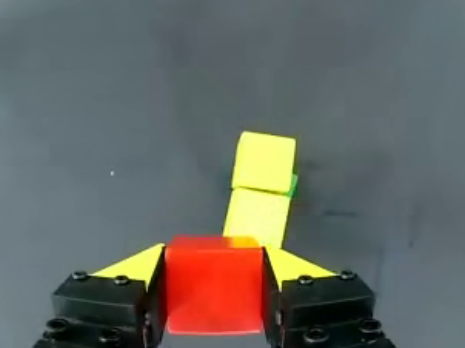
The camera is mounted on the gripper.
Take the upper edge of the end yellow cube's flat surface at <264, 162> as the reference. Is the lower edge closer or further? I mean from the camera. Closer
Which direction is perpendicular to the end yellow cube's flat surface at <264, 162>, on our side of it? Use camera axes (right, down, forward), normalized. x=0.02, y=-0.11, z=-0.99
